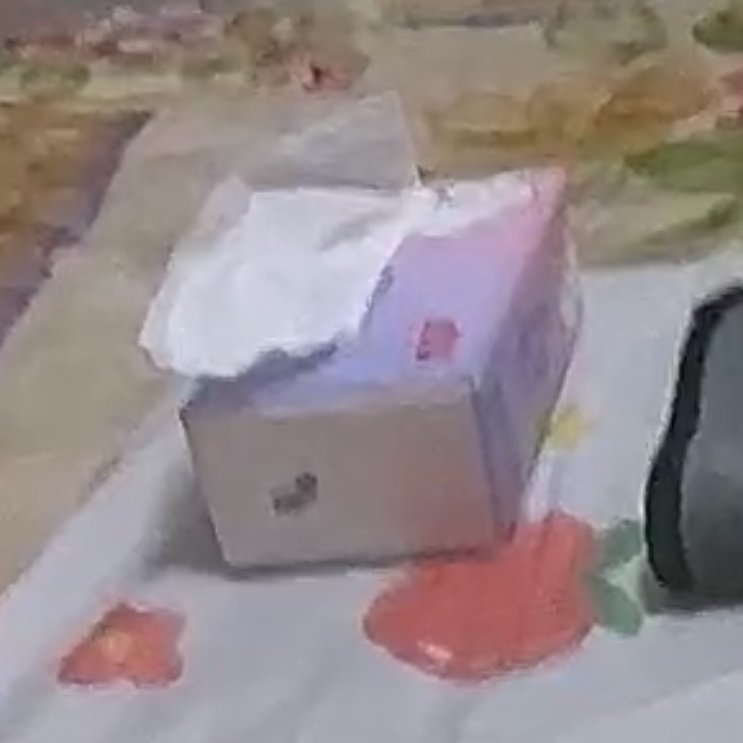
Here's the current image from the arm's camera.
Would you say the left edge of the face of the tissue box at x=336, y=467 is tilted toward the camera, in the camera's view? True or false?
False

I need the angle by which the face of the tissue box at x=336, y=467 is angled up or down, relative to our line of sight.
Down by 29 deg

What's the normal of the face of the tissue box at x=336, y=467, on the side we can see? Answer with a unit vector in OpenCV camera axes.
x=-0.25, y=0.42, z=-0.87

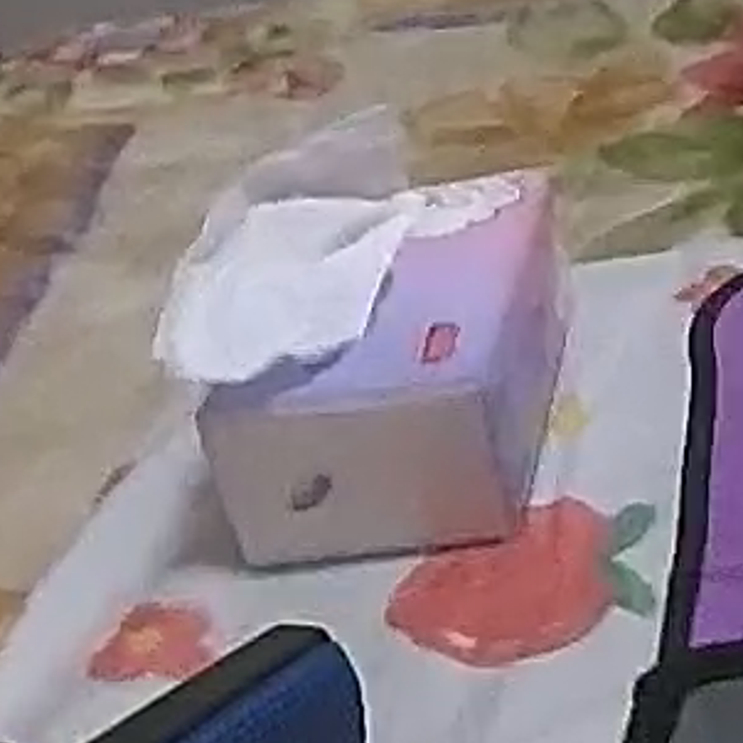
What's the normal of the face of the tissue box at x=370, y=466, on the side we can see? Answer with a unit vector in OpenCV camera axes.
x=-0.22, y=0.43, z=-0.88

